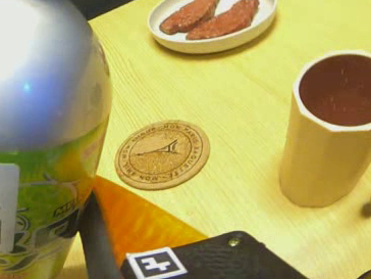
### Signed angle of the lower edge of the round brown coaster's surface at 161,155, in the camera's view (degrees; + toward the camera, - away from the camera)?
37

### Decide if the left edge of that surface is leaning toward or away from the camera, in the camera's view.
Away from the camera

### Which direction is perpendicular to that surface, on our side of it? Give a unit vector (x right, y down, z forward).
x=-0.17, y=-0.63, z=-0.76

